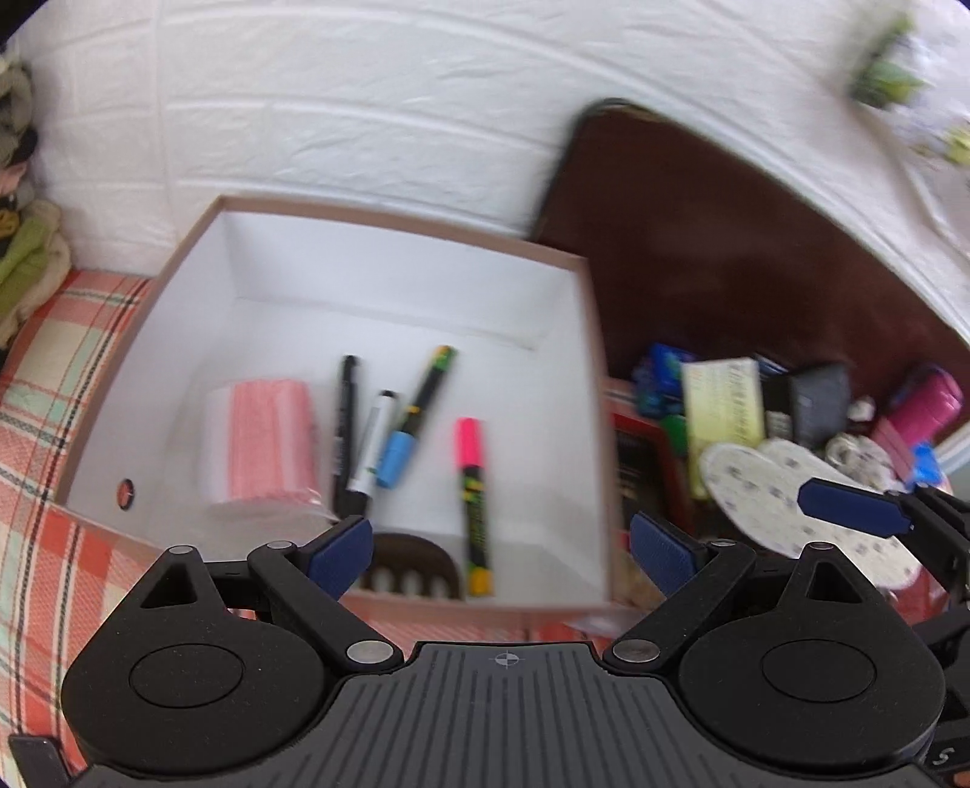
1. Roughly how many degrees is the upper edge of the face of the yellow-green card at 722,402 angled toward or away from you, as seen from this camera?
Away by 8°.
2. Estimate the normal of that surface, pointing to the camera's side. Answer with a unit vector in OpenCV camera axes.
[-0.38, -0.15, -0.91]
